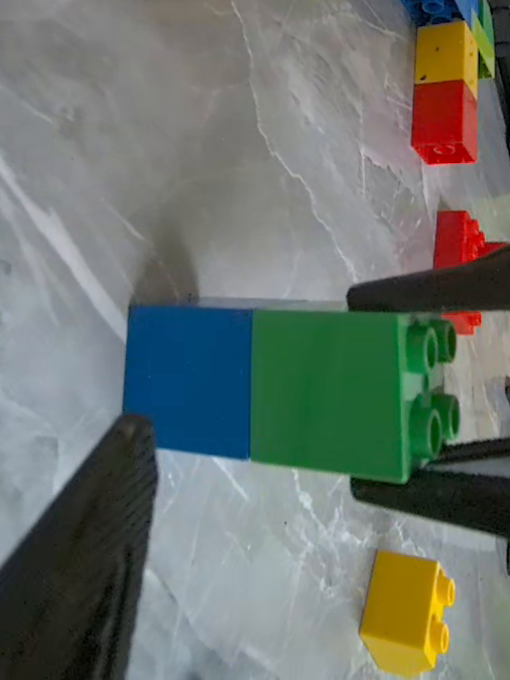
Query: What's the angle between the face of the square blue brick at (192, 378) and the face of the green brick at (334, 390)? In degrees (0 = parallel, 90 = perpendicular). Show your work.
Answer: Normal (right, down, forward): (-0.54, 0.12, -0.83)
Other normal: (-0.55, 0.10, -0.83)
Result: 1°
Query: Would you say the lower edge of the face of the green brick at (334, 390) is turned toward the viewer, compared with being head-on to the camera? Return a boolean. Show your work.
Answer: Normal (right, down, forward): (-0.55, 0.10, -0.83)
Result: False
